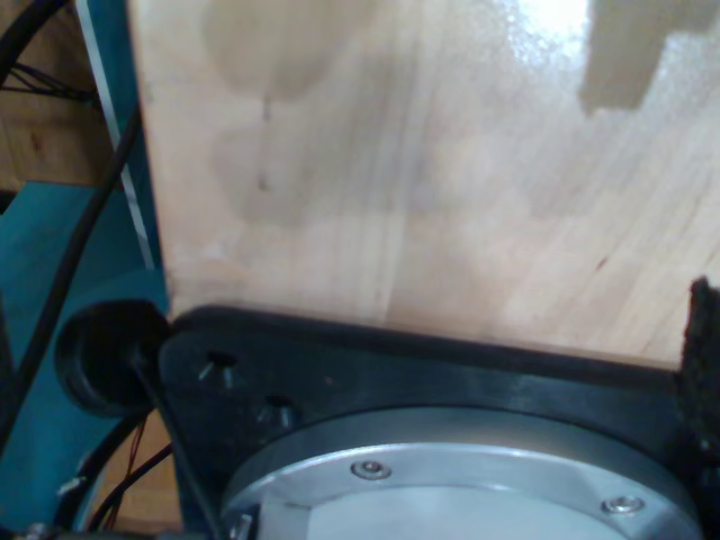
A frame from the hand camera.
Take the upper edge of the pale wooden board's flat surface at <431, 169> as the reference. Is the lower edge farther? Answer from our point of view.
Yes

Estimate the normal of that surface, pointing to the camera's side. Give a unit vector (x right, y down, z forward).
[-0.09, 0.68, -0.73]

